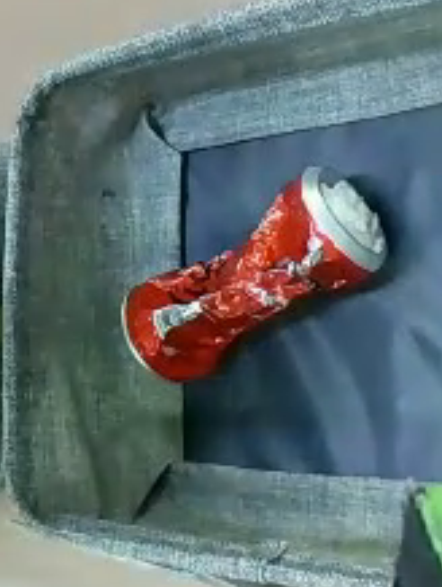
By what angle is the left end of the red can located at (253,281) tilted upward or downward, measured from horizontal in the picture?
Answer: 32° down
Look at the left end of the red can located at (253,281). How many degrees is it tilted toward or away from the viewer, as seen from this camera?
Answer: 29° away
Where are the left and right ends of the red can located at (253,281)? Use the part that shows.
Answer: (135,354) and (371,207)
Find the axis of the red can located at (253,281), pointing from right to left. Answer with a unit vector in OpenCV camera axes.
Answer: x=-0.73, y=0.45, z=0.51
